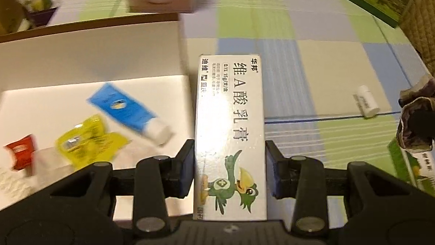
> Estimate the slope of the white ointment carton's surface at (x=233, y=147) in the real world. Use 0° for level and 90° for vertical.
17°
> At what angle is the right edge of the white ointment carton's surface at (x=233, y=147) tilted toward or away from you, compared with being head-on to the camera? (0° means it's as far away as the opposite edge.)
0°
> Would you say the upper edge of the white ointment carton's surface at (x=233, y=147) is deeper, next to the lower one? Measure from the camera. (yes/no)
yes
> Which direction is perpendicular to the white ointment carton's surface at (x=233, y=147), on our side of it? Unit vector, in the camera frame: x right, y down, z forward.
(-0.05, -0.27, -0.96)
